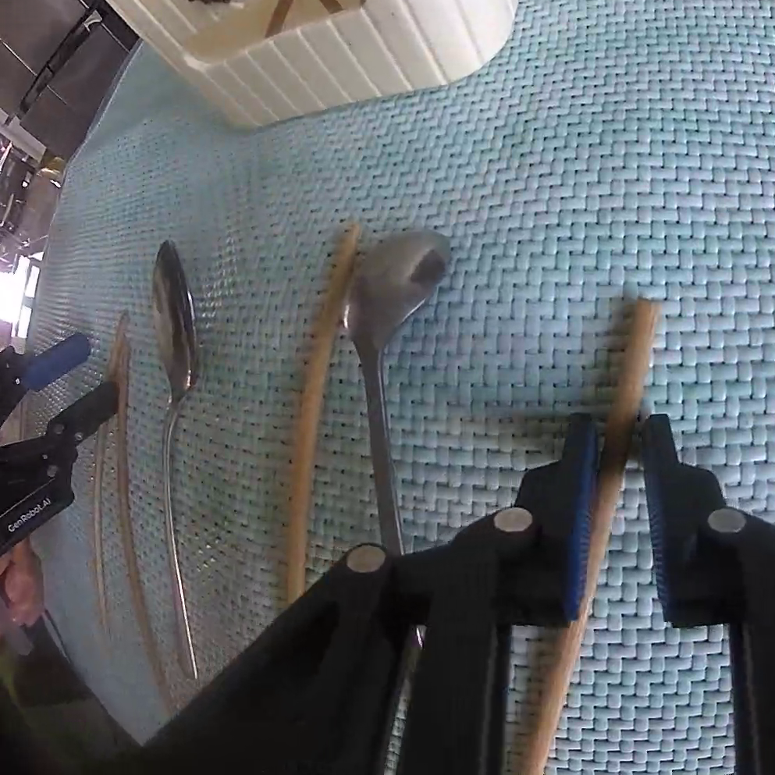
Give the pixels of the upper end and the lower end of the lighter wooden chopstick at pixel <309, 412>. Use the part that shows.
<355, 222> and <295, 605>
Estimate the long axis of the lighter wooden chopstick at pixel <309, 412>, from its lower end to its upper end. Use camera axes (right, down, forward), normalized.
[0.20, -0.98, 0.02]
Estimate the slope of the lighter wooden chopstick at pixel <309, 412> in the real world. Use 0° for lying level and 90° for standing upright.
0 deg
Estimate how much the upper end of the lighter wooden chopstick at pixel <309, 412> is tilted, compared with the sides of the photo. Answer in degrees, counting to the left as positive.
-9
